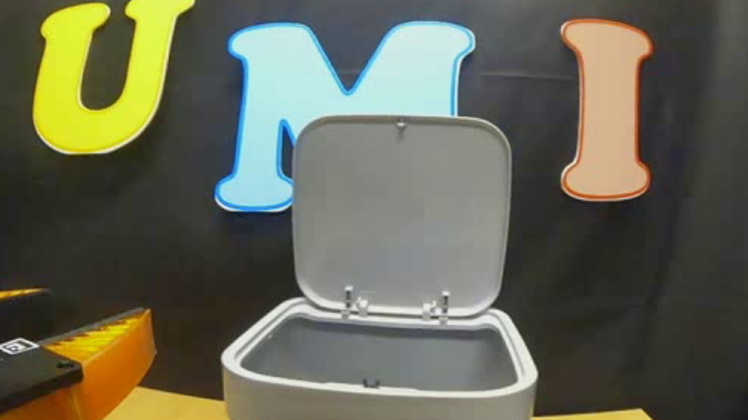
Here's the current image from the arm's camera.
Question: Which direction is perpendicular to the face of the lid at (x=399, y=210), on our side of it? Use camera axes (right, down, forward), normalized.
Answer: (-0.12, 0.20, -0.97)

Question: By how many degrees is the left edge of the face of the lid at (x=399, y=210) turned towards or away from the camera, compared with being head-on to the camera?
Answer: 4° away.

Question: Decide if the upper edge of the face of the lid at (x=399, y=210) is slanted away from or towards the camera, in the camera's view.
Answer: Towards.

